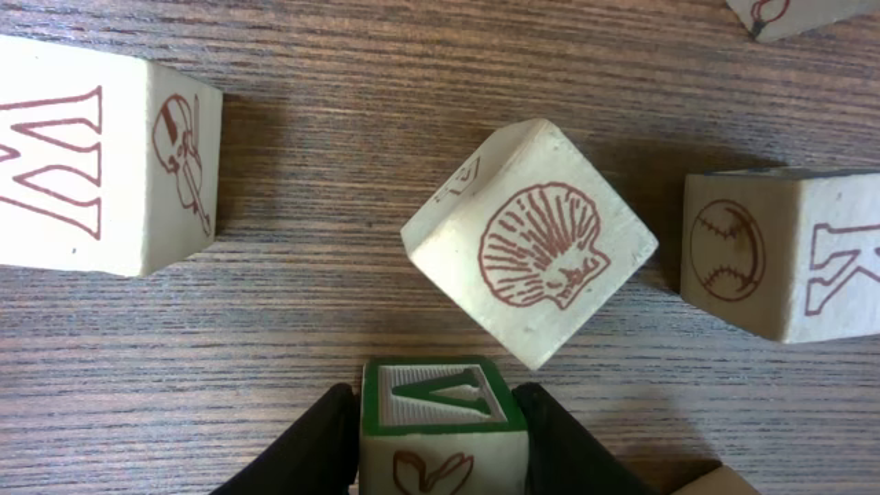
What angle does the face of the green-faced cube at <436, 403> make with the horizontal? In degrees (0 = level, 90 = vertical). 87 degrees
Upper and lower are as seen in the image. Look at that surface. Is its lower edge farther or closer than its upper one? closer
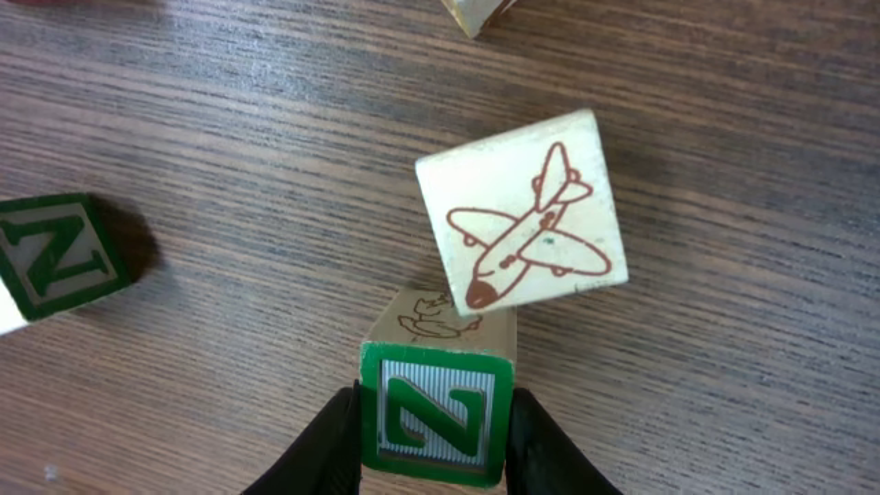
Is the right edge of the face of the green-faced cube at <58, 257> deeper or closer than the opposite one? deeper
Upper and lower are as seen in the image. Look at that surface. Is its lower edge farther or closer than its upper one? closer
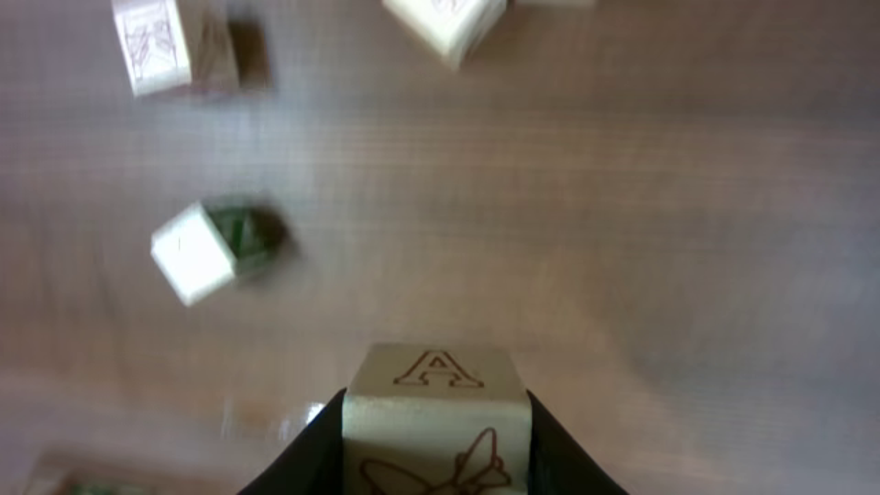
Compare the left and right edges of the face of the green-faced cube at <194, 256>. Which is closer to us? right
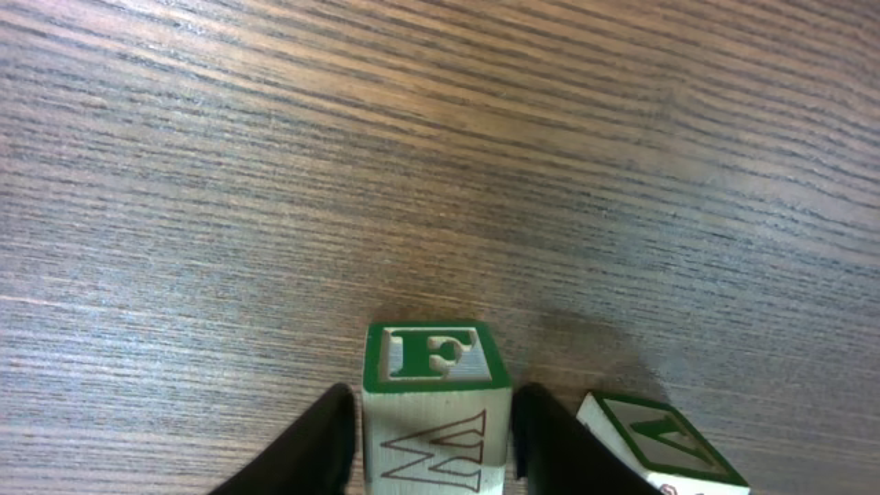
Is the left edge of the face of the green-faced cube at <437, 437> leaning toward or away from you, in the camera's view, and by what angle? toward by 7 degrees
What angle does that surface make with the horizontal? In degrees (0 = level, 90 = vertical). 3 degrees
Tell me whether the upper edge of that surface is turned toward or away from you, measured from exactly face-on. toward
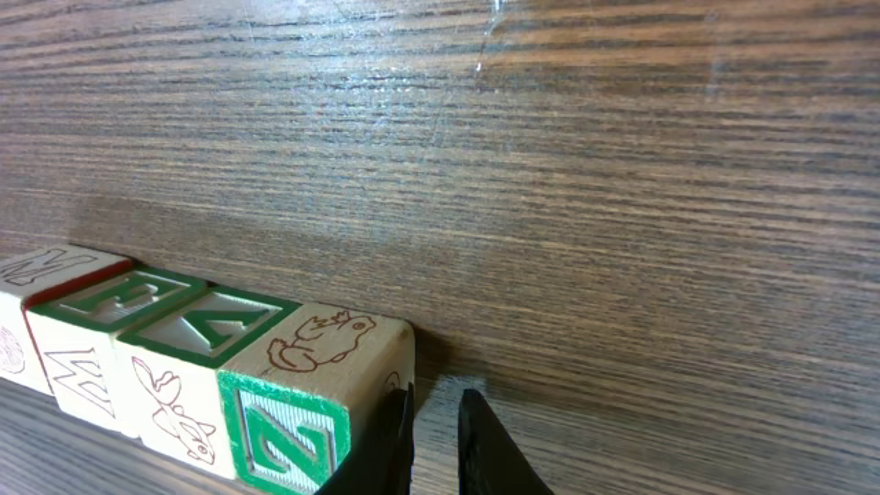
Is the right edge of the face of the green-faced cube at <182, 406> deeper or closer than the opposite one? closer
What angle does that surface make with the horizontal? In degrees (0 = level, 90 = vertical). 1 degree
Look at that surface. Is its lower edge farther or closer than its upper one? farther
